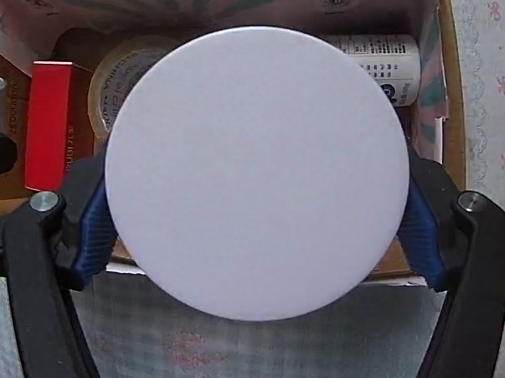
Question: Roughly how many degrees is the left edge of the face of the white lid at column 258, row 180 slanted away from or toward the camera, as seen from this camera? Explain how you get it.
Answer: Normal (right, down, forward): (0.00, 0.04, -1.00)
Result: toward by 1 degree

